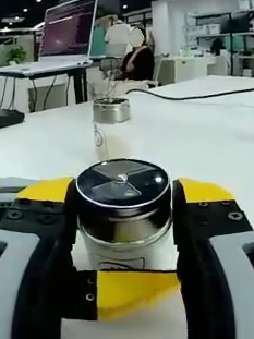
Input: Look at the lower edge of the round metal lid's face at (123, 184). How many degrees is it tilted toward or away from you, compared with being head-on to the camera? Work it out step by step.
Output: Normal (right, down, forward): x=-0.03, y=-0.81, z=-0.59
Result: toward by 50 deg
